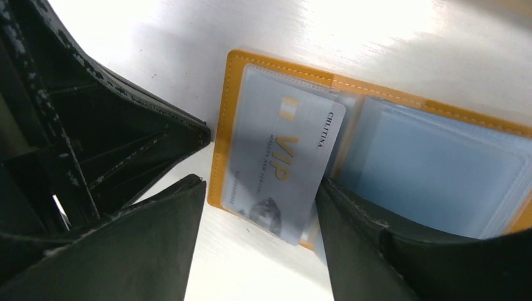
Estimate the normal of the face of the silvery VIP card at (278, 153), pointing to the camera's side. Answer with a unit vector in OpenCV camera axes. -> (-0.46, 0.25, -0.85)
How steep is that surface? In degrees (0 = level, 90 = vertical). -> 3°
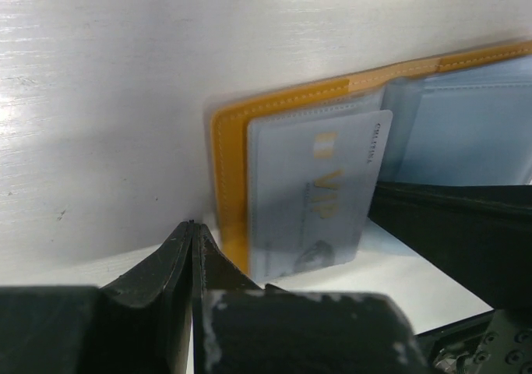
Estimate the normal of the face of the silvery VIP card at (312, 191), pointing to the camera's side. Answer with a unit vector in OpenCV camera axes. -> (0.31, 0.54, -0.79)
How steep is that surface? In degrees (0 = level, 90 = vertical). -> 8°
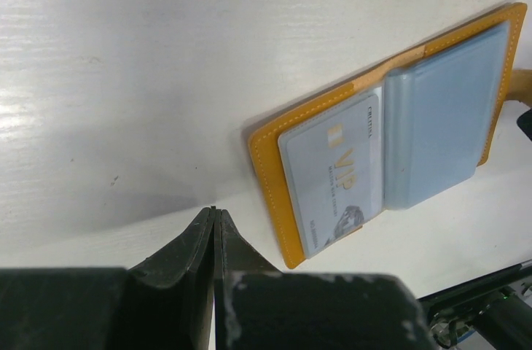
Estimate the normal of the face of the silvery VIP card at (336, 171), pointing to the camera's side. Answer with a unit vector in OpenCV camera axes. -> (0.45, 0.48, -0.75)
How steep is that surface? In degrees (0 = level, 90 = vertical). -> 2°
